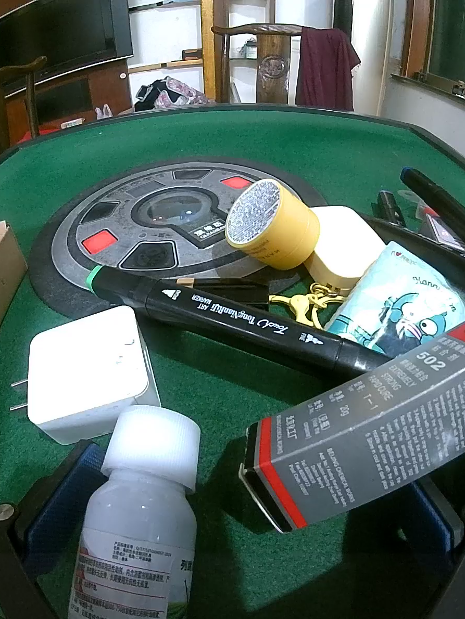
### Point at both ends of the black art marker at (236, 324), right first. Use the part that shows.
(383, 377) and (88, 276)

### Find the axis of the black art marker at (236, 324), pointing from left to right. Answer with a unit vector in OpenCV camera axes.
[0.90, 0.29, -0.33]

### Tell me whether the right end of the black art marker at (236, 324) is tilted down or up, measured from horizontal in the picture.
Down.

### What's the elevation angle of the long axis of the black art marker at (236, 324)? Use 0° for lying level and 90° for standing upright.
1°.

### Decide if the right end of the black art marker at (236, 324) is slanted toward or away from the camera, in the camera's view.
Toward the camera.

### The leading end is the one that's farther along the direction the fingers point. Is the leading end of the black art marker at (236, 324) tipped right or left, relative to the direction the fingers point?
Left.

